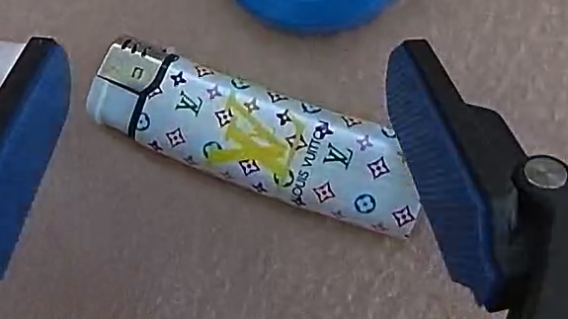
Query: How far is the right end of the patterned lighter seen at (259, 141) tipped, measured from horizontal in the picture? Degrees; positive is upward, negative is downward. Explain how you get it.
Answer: Ends: right (424, 201); left (98, 69)
Result: -22
